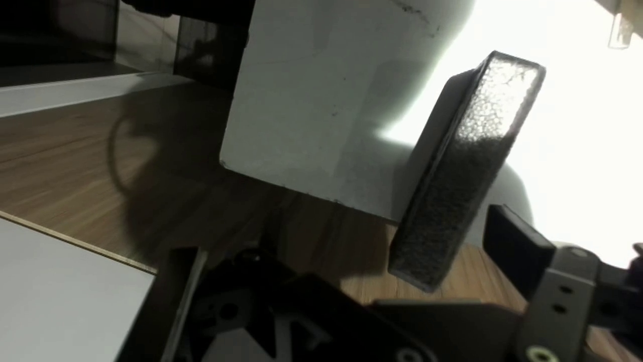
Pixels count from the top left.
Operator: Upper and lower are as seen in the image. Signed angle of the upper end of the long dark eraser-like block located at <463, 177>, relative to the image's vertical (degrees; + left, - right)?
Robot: -27
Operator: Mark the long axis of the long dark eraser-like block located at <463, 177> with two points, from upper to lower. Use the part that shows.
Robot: <524, 60> and <408, 282>
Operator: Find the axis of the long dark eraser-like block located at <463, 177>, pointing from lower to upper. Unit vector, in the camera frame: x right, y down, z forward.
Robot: (0.43, -0.90, -0.10)
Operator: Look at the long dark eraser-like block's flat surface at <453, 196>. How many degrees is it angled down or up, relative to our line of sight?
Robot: Down by 3°.
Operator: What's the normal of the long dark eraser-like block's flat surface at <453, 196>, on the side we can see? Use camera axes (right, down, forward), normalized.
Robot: (-0.23, 0.01, -0.97)
